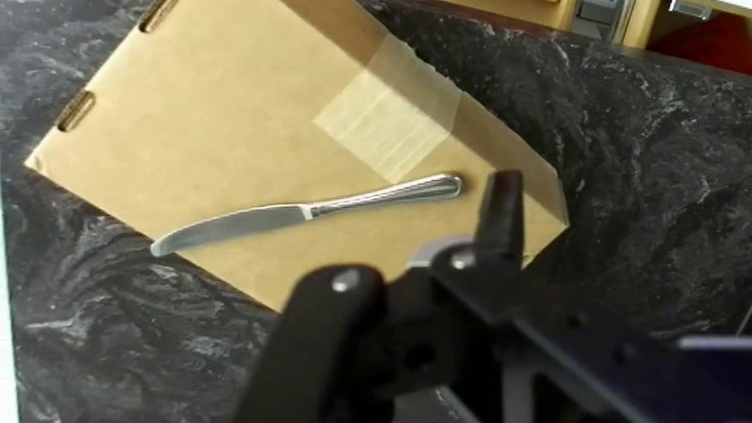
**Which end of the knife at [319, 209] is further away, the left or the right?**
The left end

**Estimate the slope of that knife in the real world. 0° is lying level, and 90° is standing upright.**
1°

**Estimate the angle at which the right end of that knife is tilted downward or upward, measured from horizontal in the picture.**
11° upward

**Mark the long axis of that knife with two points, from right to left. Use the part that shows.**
[462, 182] and [149, 241]

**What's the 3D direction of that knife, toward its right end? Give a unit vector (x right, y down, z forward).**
(0.94, -0.17, -0.30)

